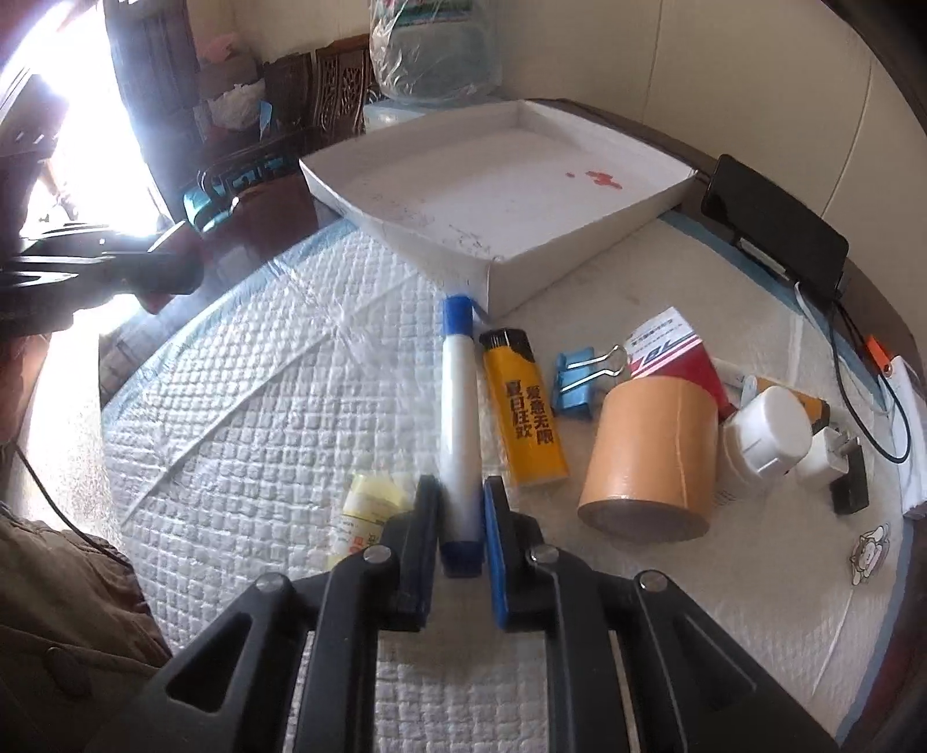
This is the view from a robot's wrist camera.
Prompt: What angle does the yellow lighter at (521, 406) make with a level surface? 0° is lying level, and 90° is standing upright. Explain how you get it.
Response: Ends: lower (540, 485); upper (499, 327)
Axis, upper to lower (right, down, forward): x=0.15, y=0.82, z=-0.55
Up: x=-0.02, y=-0.55, z=-0.83
Result: 0°

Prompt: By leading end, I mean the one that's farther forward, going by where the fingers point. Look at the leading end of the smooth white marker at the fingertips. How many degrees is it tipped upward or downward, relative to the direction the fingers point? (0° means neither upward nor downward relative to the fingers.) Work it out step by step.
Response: Ends: upper (455, 295); lower (467, 578)
Axis, lower to upper (right, down, forward): x=-0.04, y=-0.77, z=0.63
Fingers: x=-0.01, y=-0.22, z=0.98
Result: up by 38°

